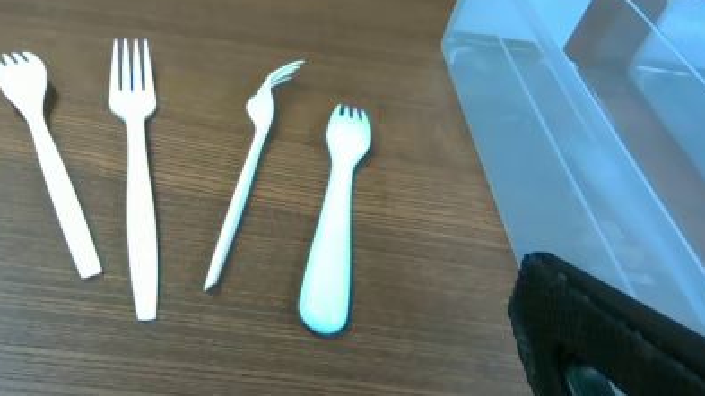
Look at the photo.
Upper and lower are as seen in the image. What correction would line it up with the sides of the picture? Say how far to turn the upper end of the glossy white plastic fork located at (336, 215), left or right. Turn it 8 degrees left
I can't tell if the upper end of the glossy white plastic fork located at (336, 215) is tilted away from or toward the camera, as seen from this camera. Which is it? Away
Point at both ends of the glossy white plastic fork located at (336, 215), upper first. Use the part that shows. (352, 106) and (319, 333)
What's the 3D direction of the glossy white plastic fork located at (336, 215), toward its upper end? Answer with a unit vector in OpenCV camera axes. (0.10, -0.73, 0.68)
